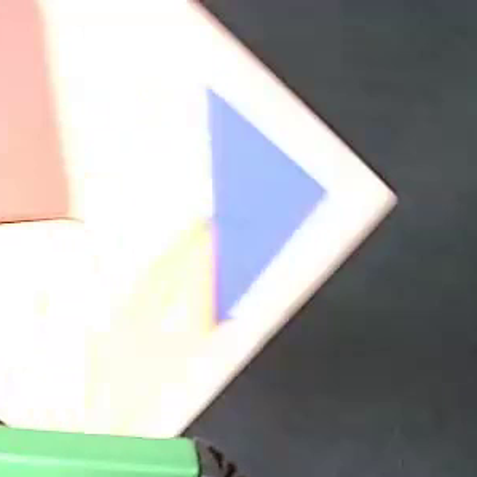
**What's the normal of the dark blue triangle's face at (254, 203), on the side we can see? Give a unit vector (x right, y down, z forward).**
[0.21, 0.15, -0.97]

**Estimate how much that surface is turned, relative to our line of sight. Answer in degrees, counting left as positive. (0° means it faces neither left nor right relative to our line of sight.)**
-13

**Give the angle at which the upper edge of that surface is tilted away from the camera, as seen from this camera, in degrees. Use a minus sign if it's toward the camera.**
-6

